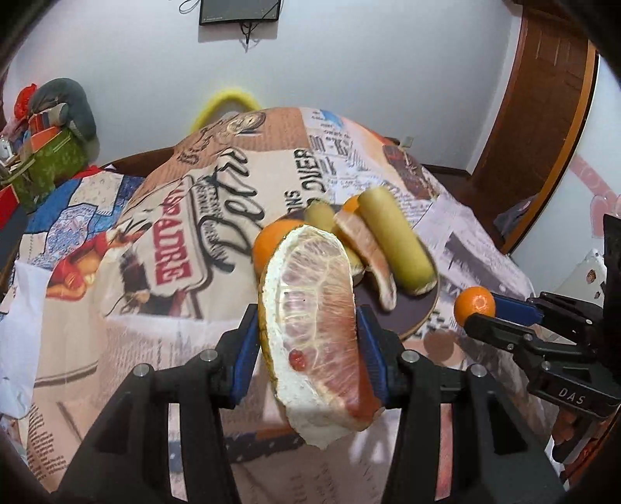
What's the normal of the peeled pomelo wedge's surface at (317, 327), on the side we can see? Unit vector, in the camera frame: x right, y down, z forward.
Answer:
(0.31, -0.50, -0.81)
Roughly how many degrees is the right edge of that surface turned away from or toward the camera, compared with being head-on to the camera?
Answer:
away by 20°
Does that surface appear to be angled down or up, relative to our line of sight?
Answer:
up
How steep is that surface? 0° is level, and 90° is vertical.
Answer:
15°
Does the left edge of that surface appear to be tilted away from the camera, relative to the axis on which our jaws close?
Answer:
nope
